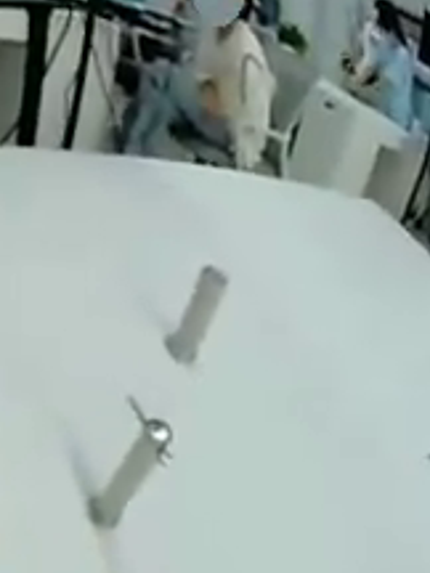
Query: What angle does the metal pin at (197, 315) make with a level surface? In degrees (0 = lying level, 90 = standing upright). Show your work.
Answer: Ends: lower (177, 361); upper (217, 269)
Axis, upper to lower (right, down, forward): x=-0.40, y=0.82, z=0.41
Up: x=0.41, y=-0.81, z=-0.43
Result: 88 degrees
